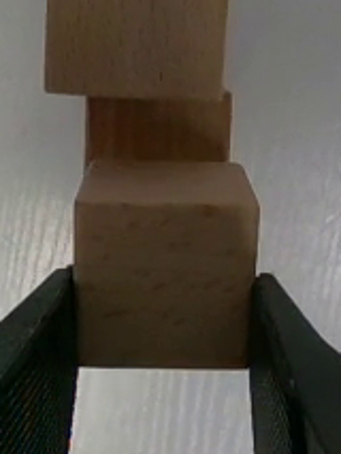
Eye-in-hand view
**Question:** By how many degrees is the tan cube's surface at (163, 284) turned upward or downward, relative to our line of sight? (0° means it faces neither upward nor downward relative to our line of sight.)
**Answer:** 17 degrees down

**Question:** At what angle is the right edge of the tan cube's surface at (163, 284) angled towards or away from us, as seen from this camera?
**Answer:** 1 degree away

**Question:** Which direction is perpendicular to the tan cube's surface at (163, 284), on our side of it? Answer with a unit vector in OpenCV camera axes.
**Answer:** x=0.02, y=0.23, z=-0.97

